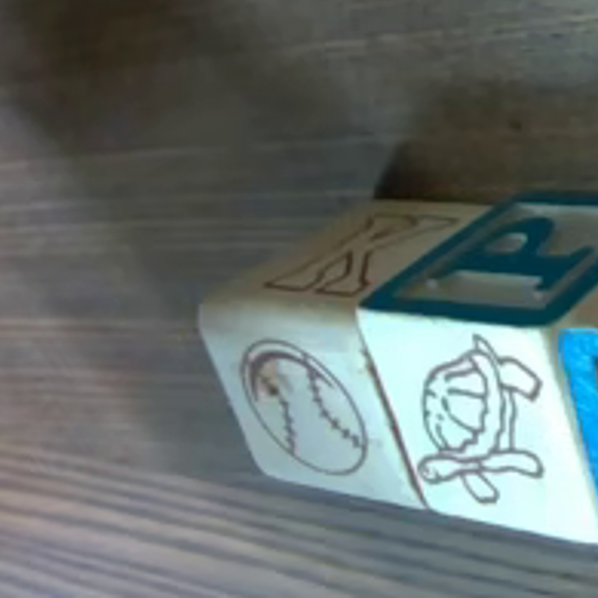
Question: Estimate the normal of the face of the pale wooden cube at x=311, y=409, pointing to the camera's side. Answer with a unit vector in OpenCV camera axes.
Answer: (-0.71, 0.49, -0.50)

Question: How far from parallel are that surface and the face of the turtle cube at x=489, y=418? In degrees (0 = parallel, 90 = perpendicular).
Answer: 1 degree

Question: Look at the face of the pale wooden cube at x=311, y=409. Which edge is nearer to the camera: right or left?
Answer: right

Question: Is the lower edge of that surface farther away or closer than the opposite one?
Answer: farther away

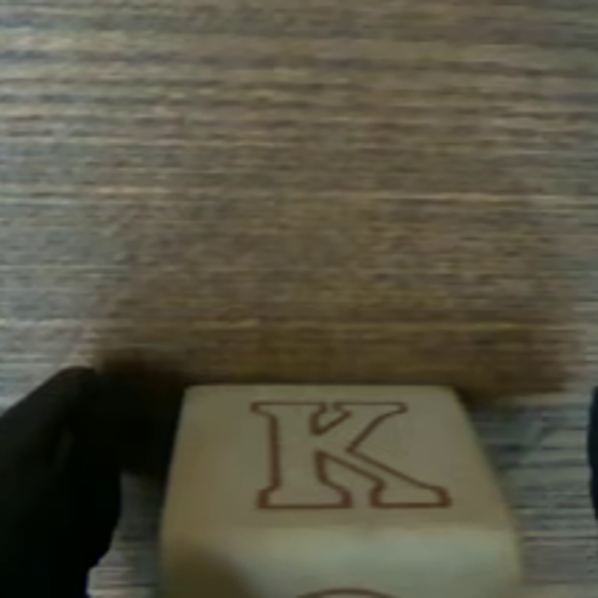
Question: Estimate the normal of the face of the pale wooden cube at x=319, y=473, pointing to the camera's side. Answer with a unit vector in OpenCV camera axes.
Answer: (0.03, -0.94, -0.35)

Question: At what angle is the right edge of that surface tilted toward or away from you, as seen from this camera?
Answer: away by 4 degrees

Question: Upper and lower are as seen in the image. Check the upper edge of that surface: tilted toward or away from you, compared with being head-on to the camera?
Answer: away

